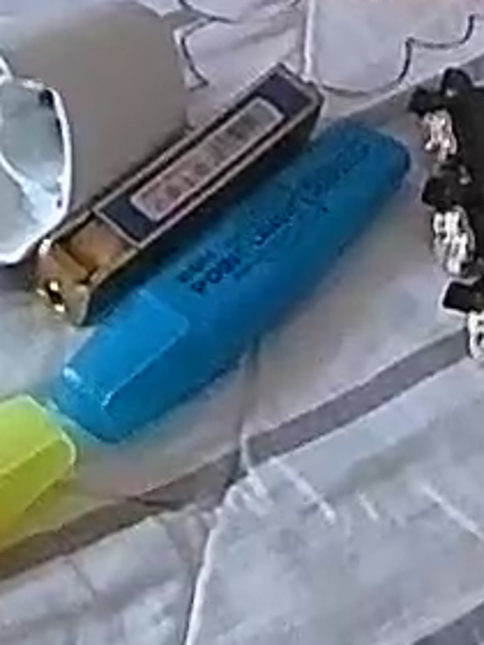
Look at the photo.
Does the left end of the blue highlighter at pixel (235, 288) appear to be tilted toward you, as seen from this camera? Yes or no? Yes
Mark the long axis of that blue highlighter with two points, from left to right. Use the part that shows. (65, 432) and (398, 135)
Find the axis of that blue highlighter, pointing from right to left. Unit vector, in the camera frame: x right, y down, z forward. x=-0.62, y=0.61, z=-0.50
